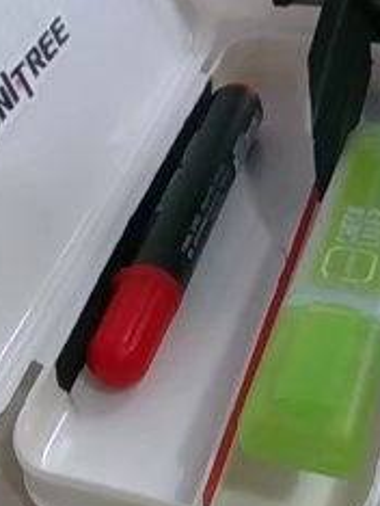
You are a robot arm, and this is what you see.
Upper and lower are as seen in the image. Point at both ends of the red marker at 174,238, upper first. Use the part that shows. 244,86 and 107,385
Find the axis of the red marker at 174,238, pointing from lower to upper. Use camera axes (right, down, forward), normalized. (0.31, -0.70, 0.65)
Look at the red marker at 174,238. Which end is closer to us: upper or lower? Lower
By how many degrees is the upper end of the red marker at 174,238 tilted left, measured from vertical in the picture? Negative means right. -25
